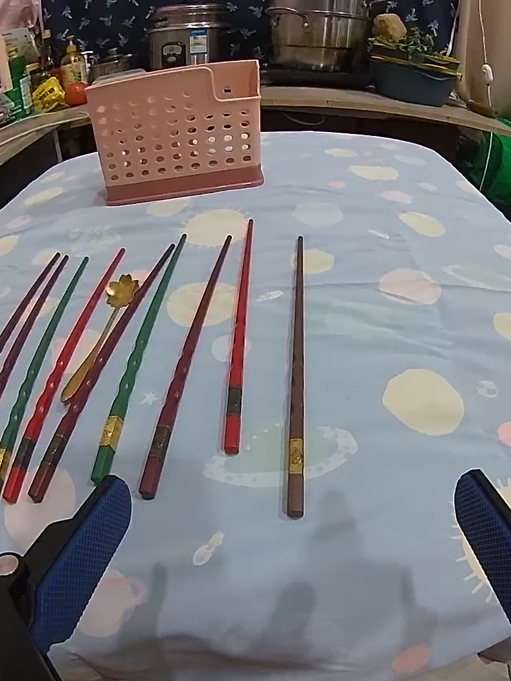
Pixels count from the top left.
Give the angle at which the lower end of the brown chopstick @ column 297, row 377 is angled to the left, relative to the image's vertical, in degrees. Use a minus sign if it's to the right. 1
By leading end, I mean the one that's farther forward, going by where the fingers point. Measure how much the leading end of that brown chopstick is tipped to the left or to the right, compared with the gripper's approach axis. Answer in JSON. {"direction": "right", "degrees": 1}
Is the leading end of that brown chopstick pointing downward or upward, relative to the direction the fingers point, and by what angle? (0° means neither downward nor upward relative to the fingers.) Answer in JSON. {"direction": "up", "degrees": 32}
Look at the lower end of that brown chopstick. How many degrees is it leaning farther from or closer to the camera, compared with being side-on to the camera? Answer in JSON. {"direction": "closer", "degrees": 49}
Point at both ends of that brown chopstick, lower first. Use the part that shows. column 294, row 518 and column 299, row 235
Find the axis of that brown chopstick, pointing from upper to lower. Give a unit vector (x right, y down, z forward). x=-0.09, y=0.68, z=-0.73
